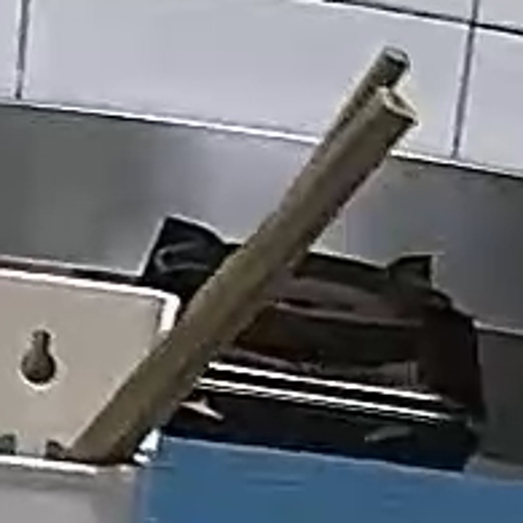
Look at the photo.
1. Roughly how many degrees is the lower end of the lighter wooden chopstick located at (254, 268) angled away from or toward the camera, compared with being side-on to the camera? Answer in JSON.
{"direction": "away", "degrees": 28}
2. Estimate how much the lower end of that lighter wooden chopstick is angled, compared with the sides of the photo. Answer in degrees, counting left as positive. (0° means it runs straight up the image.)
40
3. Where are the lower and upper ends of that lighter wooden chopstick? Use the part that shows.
(86, 470) and (422, 69)
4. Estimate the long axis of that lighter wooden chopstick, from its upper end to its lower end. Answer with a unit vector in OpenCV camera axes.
[-0.57, 0.69, 0.45]
